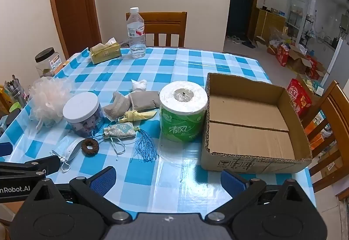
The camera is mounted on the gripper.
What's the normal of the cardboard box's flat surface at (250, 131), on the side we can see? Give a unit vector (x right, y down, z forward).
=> x=0.01, y=-0.66, z=-0.75
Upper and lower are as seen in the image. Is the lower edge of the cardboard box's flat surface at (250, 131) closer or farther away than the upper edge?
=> closer
